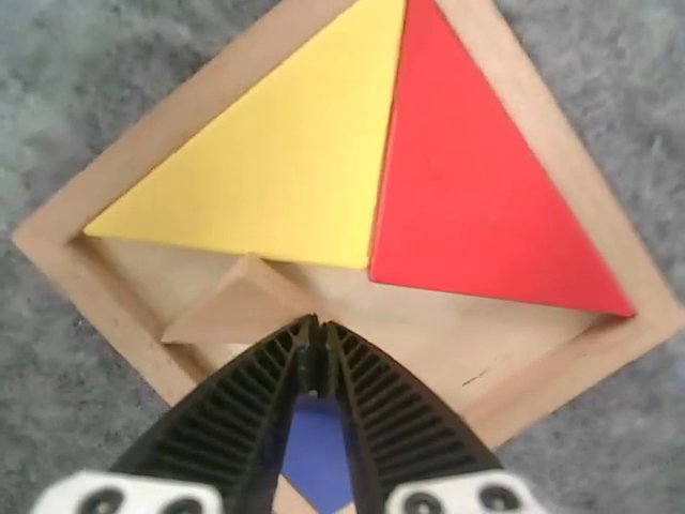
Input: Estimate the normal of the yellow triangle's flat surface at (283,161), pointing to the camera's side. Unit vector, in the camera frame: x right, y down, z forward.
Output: x=0.01, y=0.22, z=-0.98
